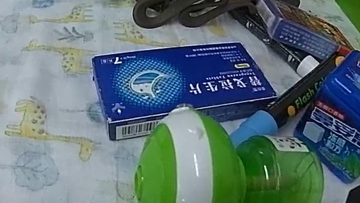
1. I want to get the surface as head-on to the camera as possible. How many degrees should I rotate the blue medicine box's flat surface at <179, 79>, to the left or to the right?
Turn it 13 degrees left.
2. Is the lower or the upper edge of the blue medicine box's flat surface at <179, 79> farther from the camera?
Upper.
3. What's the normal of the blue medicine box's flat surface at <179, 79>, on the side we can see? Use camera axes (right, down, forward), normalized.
x=0.16, y=-0.67, z=-0.73
